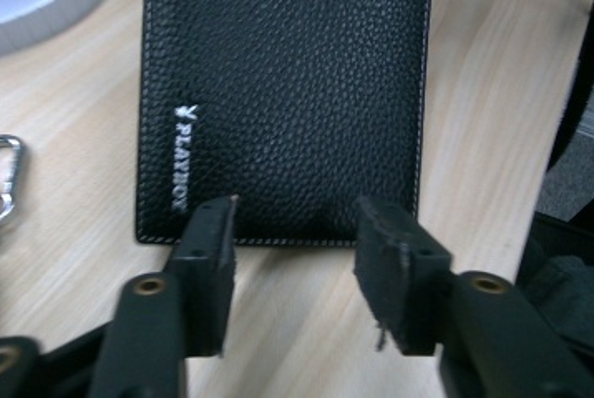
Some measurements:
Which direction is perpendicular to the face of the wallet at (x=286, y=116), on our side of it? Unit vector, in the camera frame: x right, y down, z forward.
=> (0.20, 0.00, -0.98)
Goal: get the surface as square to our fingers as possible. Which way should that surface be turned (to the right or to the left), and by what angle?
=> turn it 7° left
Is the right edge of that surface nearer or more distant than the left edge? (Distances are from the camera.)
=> more distant
